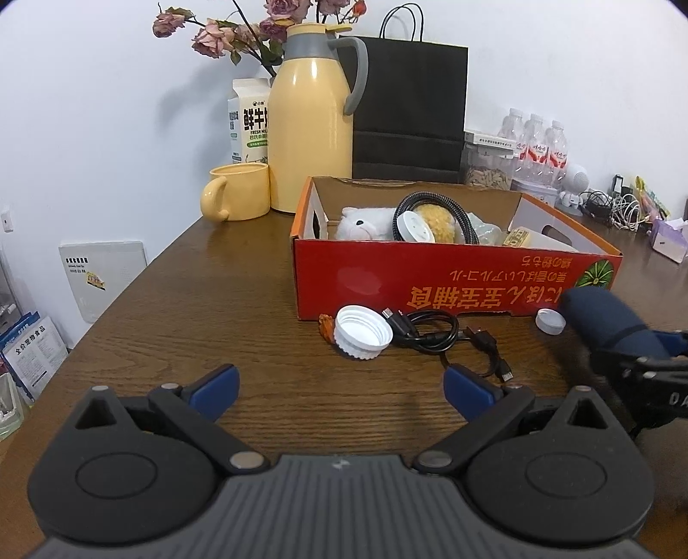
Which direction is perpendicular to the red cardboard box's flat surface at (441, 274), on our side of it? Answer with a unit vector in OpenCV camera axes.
x=0.04, y=0.53, z=-0.85
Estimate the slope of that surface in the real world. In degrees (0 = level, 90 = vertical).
88 degrees.
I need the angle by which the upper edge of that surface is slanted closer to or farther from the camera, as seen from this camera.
Closer by 33 degrees.
